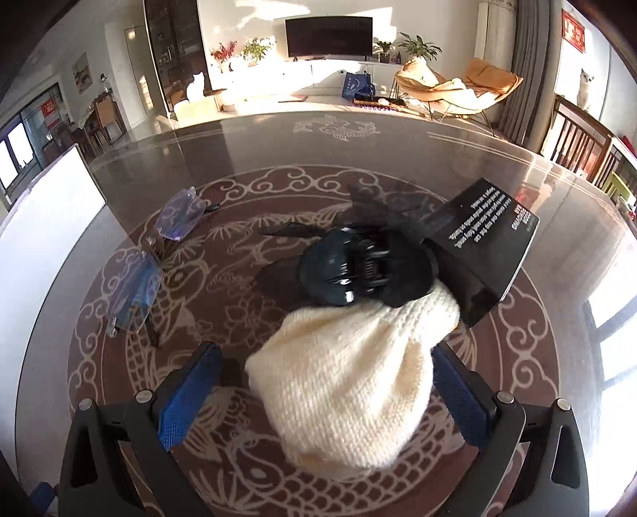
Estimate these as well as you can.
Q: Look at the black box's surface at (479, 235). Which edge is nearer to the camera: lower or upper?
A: lower
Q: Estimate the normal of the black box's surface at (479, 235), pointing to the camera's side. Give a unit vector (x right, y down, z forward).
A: [-0.05, -0.63, -0.78]
